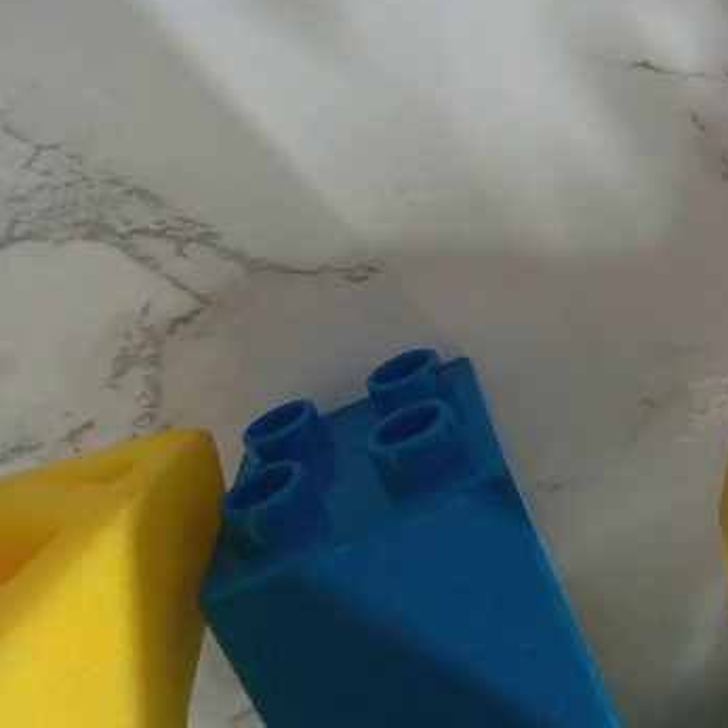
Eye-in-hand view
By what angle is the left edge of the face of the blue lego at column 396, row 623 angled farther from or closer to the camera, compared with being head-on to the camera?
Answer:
1 degree farther
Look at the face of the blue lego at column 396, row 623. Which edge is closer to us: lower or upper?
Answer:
upper
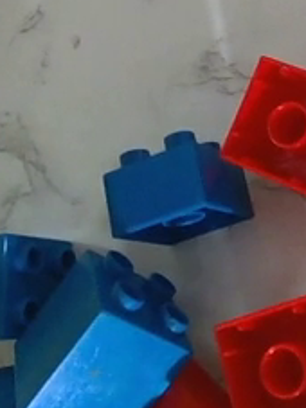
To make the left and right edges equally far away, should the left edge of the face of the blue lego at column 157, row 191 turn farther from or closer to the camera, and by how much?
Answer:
turn it 33 degrees closer to the camera
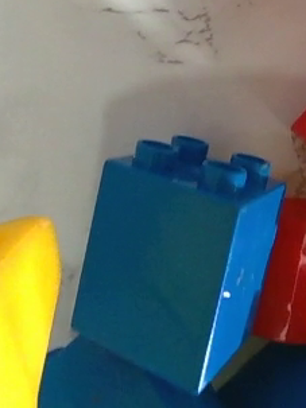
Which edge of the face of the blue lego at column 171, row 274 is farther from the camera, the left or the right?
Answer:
left
